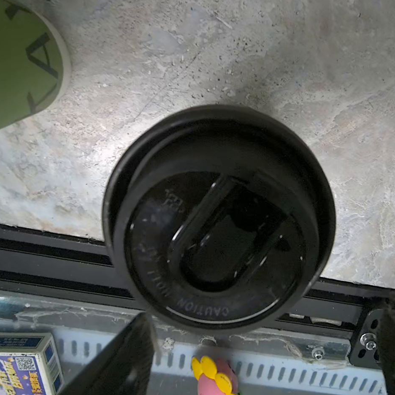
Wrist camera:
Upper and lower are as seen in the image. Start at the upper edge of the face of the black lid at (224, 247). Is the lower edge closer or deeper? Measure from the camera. deeper
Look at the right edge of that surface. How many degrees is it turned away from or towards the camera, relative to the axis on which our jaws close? away by 2 degrees
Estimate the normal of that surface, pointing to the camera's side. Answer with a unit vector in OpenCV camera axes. [-0.16, 0.47, -0.87]
